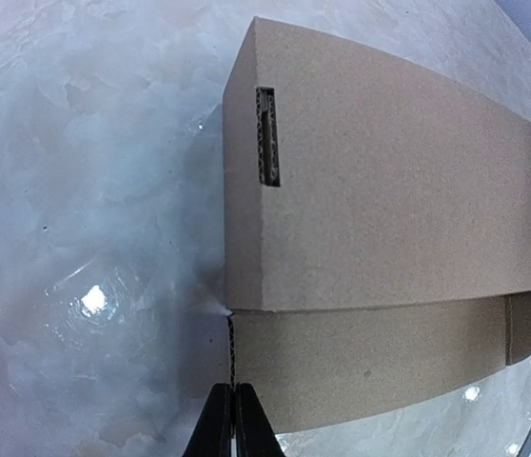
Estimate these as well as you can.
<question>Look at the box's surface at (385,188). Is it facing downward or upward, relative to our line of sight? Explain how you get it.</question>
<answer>Normal (right, down, forward): x=0.32, y=-0.21, z=-0.92
Result: upward</answer>
